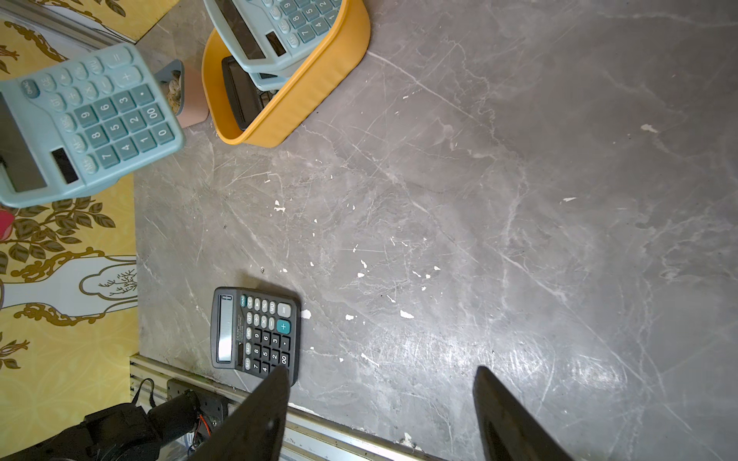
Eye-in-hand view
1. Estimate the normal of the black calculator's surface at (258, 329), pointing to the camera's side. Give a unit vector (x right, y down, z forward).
(-0.37, 0.01, -0.93)
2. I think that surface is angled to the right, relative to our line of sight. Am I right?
no
